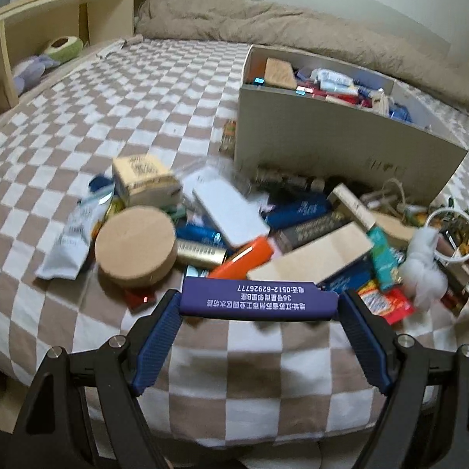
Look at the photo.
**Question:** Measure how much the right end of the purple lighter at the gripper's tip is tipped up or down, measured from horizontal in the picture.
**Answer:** Down by 2 deg.

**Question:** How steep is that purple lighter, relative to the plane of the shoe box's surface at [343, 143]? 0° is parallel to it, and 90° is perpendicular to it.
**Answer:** 1 deg.

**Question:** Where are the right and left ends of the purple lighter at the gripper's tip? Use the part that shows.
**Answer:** [338, 302] and [179, 295]

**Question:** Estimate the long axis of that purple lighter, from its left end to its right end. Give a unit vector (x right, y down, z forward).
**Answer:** x=1.00, y=0.05, z=-0.07

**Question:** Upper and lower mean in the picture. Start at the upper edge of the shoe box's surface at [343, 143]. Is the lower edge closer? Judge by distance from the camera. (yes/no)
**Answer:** No.

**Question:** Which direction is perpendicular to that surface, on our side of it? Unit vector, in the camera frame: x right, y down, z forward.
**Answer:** x=-0.07, y=0.81, z=-0.58

